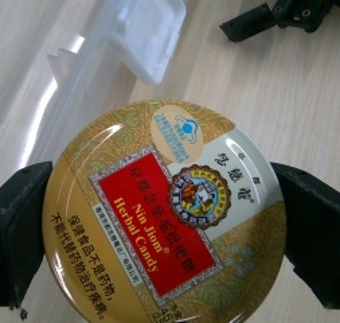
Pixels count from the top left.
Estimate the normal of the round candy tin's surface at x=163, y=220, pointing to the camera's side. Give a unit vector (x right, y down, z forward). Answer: (0.13, -0.13, -0.98)
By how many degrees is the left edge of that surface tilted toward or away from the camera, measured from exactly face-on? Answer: Toward the camera by 6 degrees
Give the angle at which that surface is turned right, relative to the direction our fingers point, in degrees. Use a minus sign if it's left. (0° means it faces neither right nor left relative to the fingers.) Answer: 0
